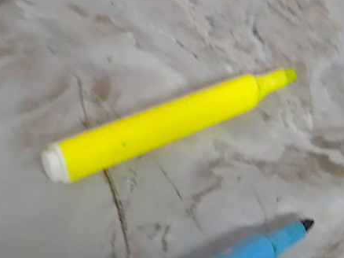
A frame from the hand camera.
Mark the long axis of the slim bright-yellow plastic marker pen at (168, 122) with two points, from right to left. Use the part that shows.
(295, 71) and (45, 172)
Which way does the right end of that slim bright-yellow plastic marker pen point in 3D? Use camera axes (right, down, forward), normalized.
x=0.84, y=-0.32, z=0.45
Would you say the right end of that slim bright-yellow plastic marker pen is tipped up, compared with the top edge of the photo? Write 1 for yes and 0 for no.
1
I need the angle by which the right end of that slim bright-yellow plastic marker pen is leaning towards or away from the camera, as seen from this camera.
Away from the camera by 28°
